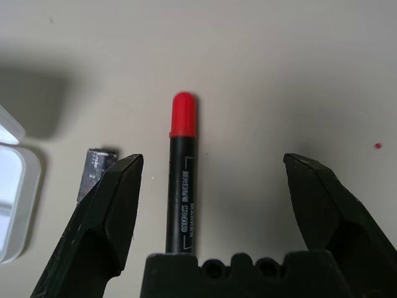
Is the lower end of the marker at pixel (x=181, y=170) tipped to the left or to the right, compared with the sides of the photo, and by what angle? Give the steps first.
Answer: Ends: lower (x=179, y=252); upper (x=182, y=92)
Result: Left by 1°.
